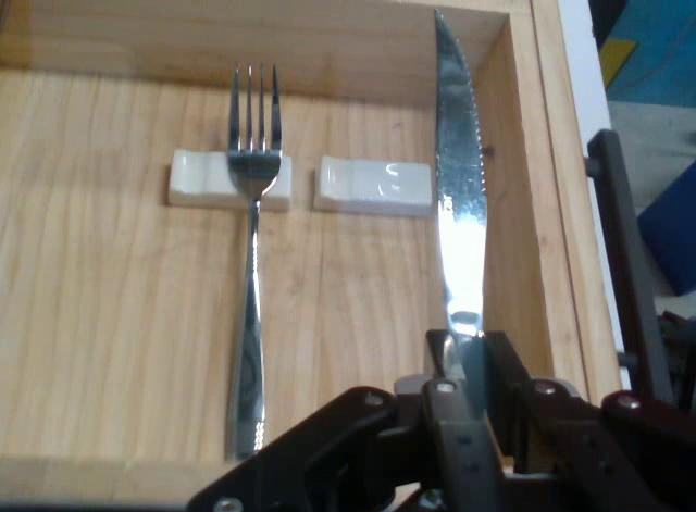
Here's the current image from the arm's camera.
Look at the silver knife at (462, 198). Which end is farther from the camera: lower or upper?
The upper end.
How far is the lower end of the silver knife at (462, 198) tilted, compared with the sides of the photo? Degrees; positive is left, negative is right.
-2
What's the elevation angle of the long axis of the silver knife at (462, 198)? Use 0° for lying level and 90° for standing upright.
5°.
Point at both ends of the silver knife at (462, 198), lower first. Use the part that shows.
(470, 378) and (454, 9)
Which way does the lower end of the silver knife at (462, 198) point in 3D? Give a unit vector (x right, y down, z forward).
(-0.02, 0.93, -0.36)
